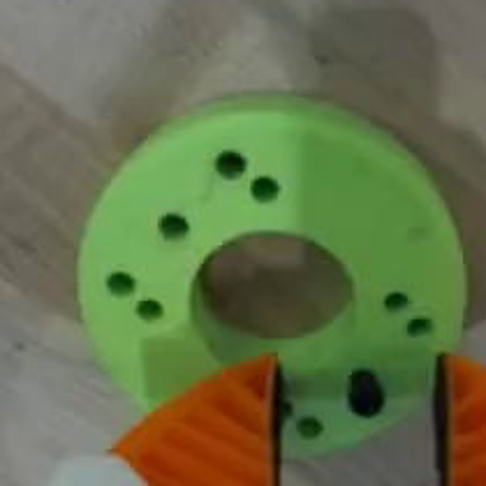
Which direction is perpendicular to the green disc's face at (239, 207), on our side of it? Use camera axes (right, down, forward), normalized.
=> (-0.09, 0.38, -0.92)
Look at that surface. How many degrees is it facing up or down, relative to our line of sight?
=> Down by 20°
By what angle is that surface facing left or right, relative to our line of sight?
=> Left by 5°
